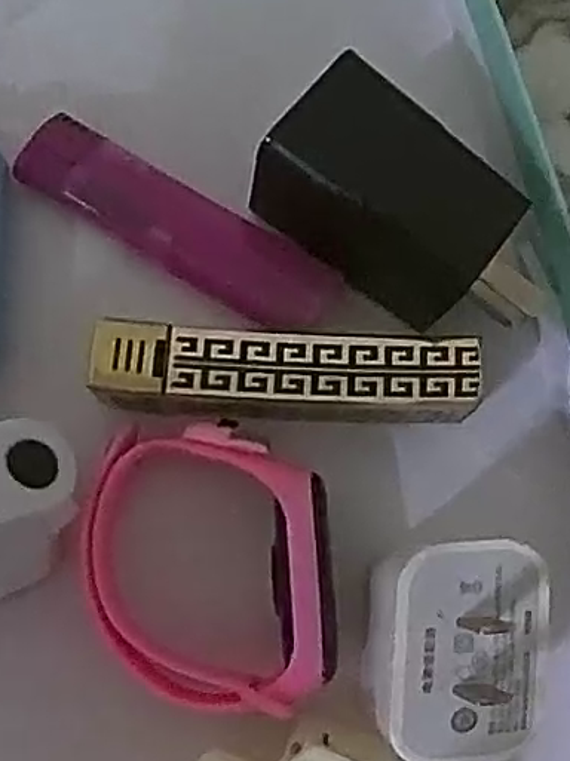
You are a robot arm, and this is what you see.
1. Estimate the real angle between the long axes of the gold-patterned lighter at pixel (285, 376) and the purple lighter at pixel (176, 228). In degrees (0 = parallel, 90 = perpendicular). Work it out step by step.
Ends: right (481, 380); left (88, 360)
Axis, left to right (right, down, forward): (1.00, 0.06, 0.02)
Other ends: right (327, 315); left (28, 137)
Other axis, left to right: (0.86, 0.51, -0.06)
Result: 28°
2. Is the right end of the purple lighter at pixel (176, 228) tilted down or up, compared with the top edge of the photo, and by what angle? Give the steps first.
Ends: right (327, 315); left (28, 137)
Result: 31° down
